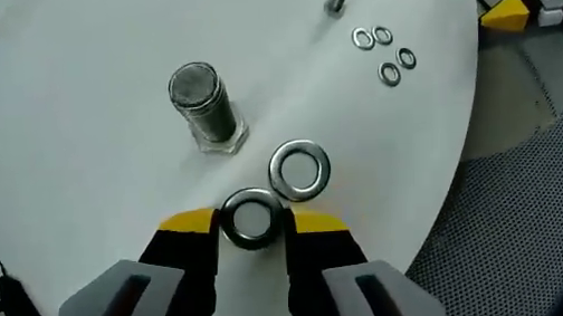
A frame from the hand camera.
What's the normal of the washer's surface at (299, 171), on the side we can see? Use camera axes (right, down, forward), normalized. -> (0.11, -0.11, -0.99)
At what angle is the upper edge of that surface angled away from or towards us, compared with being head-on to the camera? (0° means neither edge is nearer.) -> 3° away
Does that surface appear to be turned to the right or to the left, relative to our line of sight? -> right
